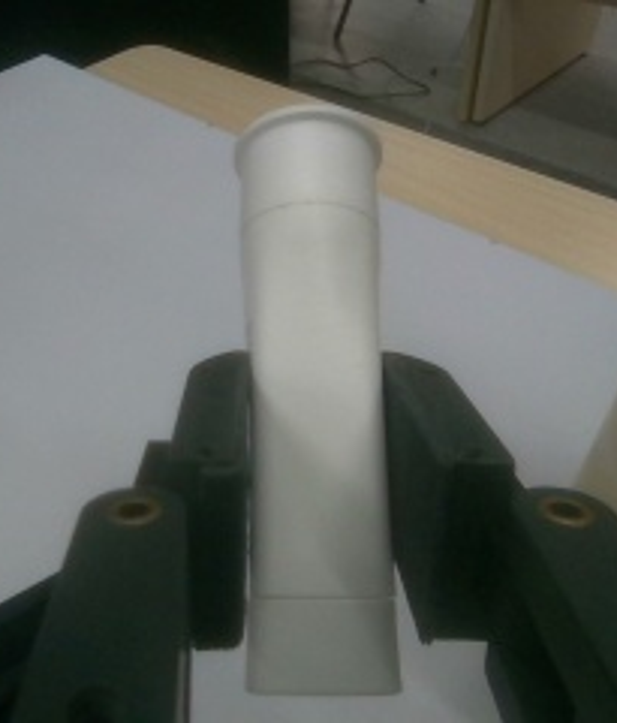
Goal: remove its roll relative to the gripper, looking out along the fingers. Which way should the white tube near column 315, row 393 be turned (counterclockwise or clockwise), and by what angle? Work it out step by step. Ends: upper column 307, row 104; lower column 324, row 695
Axis, lower to upper (right, down, forward): (-0.02, -0.94, 0.34)
Fingers: (-0.08, -0.31, 0.95)
Result: 0°.
